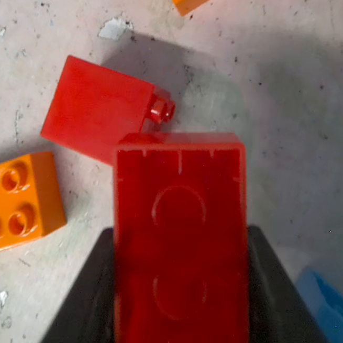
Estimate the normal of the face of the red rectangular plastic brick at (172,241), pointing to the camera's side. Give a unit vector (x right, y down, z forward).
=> [-0.11, 0.27, -0.96]
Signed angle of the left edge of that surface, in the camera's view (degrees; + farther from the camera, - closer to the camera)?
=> 7
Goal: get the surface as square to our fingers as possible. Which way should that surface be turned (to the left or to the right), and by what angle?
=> Turn it 7° to the right.
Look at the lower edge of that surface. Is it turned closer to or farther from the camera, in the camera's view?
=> Farther from the camera.
